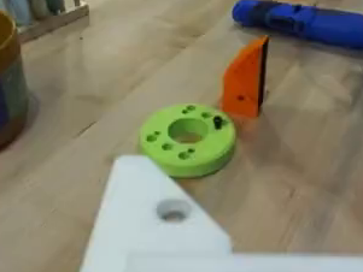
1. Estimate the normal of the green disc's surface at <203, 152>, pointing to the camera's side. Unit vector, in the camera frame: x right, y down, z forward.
(-0.06, -0.74, -0.67)
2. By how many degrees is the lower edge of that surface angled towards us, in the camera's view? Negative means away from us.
46
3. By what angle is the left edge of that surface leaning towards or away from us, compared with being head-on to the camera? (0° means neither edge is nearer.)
3 degrees away
